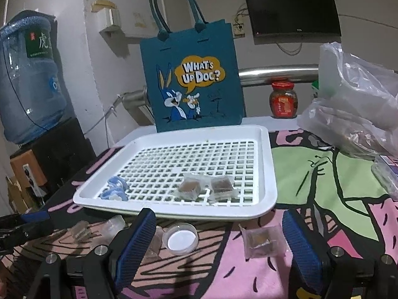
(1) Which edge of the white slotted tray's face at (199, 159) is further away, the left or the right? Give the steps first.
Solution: Normal (right, down, forward): [-0.20, -0.89, -0.42]
Result: Left
